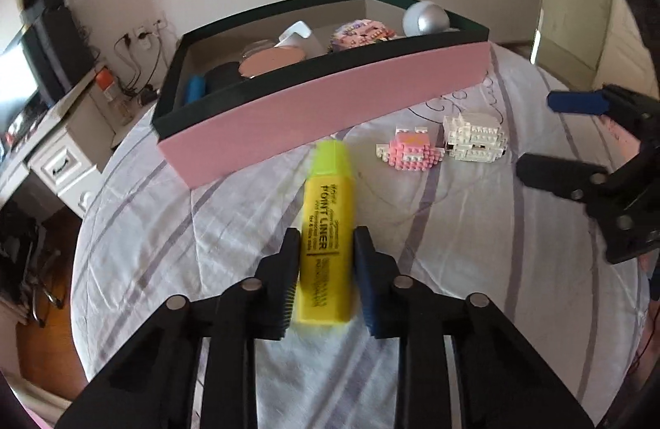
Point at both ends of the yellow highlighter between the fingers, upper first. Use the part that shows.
x=331, y=139 and x=321, y=324

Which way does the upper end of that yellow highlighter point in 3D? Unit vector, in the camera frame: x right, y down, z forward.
[0.04, -0.90, 0.43]

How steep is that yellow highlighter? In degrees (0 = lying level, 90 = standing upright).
5 degrees.

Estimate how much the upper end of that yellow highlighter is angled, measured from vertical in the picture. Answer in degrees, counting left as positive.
-3

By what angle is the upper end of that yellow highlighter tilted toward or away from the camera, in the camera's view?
Away by 25 degrees.

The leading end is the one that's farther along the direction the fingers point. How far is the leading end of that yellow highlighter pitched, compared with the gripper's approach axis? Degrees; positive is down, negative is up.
-39

